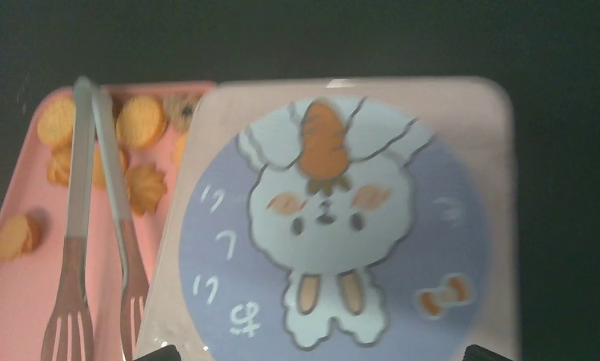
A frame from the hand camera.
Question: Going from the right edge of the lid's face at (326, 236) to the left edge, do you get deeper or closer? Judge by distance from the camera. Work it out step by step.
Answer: Normal (right, down, forward): (-0.23, -0.27, -0.94)
Result: deeper

